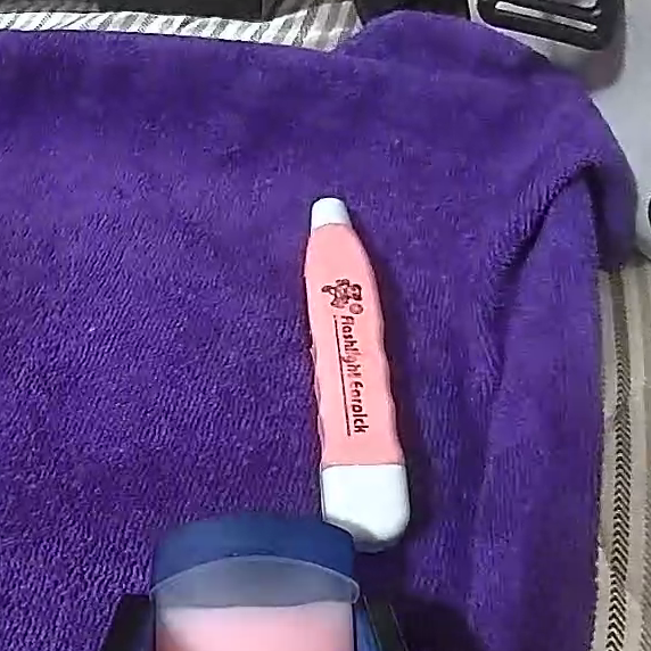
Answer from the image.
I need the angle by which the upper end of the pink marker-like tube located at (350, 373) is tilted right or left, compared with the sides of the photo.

left by 7 deg

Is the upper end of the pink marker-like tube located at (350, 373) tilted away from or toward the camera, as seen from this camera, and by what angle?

away by 35 deg

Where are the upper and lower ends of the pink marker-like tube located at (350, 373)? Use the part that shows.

(326, 198) and (369, 549)

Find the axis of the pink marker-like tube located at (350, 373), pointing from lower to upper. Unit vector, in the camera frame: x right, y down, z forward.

[-0.09, -0.80, 0.60]

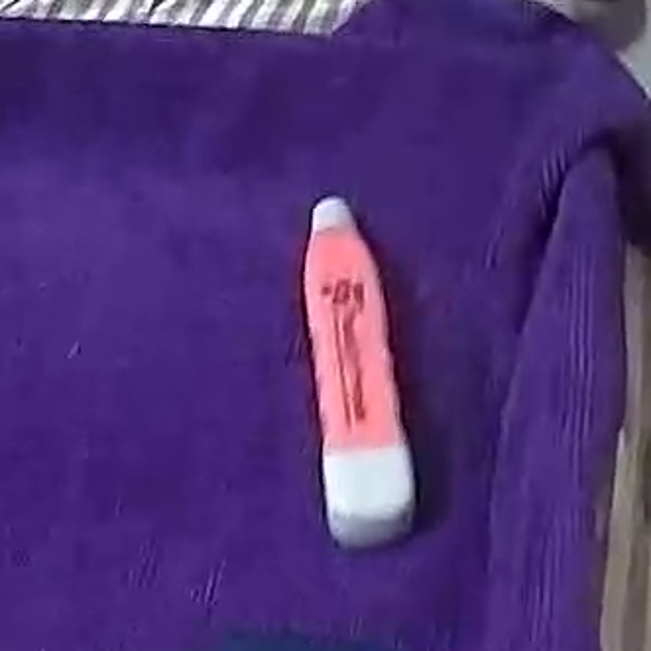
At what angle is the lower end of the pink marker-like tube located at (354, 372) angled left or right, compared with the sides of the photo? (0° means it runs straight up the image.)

right by 7 deg

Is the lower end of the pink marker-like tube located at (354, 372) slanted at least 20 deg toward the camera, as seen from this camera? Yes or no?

yes

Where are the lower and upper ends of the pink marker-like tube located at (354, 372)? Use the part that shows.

(374, 547) and (332, 197)

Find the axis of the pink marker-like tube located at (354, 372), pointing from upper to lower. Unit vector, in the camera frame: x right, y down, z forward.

[0.07, 0.70, -0.71]

